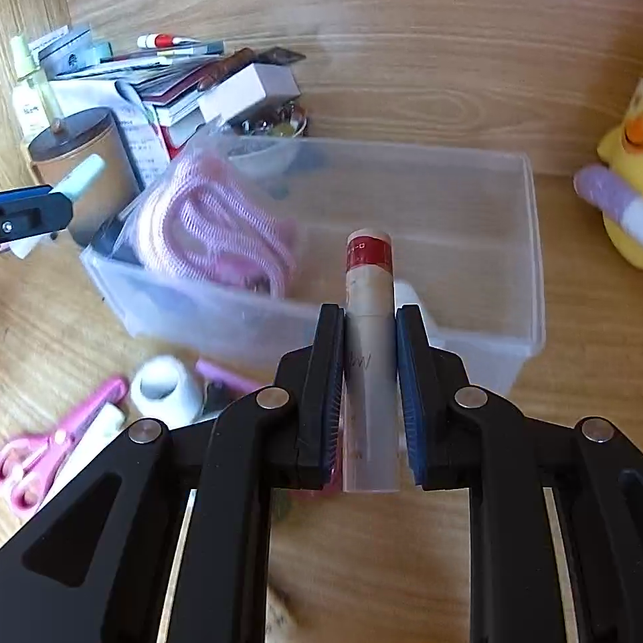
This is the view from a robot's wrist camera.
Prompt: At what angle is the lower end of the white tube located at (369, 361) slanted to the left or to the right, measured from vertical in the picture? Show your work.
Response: Ends: lower (371, 492); upper (366, 229)
Result: Right by 1 deg.

